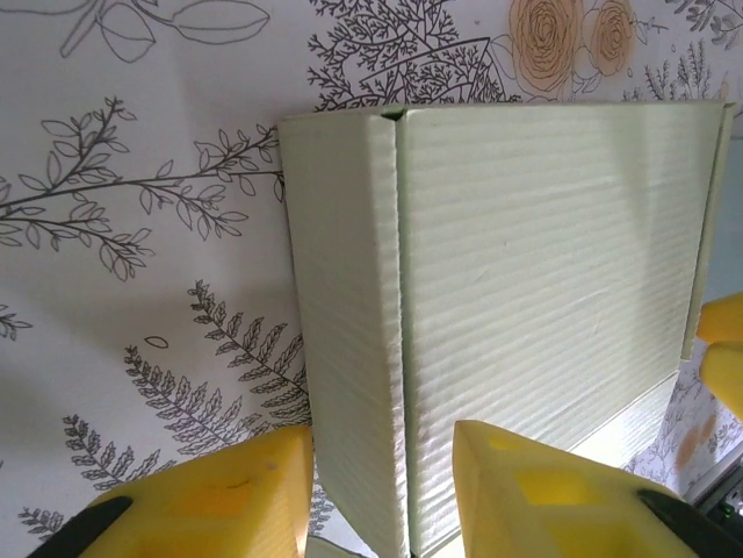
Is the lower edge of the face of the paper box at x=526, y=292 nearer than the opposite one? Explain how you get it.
Normal (right, down, forward): x=0.57, y=0.22, z=-0.79
Result: no
